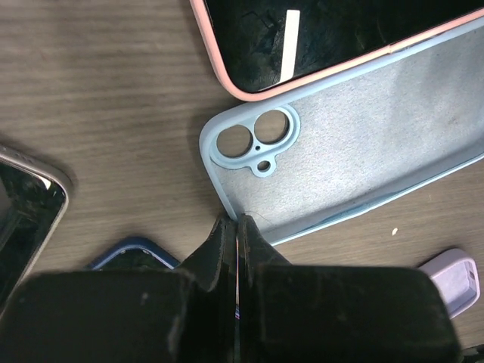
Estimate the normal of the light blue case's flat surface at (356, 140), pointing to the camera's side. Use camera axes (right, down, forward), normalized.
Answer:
(0.21, 0.52, -0.83)
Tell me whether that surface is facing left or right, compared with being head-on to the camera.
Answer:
right
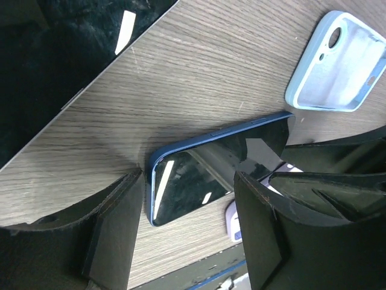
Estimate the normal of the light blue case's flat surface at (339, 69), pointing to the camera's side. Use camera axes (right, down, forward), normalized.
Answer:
(0.55, 0.51, -0.66)
